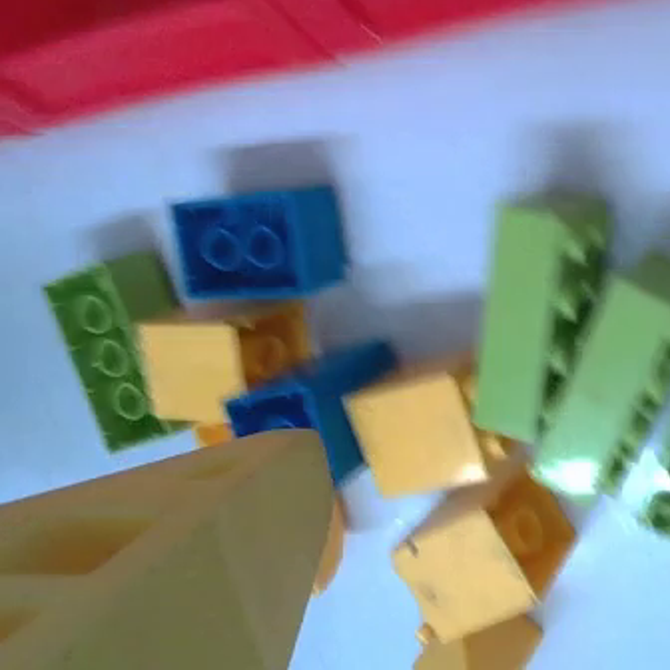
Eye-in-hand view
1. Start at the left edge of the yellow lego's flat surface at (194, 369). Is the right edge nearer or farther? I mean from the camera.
Nearer
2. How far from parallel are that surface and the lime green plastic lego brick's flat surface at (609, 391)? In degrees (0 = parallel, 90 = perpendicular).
2 degrees
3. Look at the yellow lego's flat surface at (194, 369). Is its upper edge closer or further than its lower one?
Closer
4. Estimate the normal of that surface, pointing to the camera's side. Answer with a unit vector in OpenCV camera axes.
[-0.59, 0.29, -0.75]
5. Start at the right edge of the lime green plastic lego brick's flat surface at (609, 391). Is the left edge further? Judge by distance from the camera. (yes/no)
Yes
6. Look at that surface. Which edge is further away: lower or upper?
The lower edge
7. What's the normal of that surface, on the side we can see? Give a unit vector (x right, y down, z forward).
[-0.56, 0.32, -0.76]
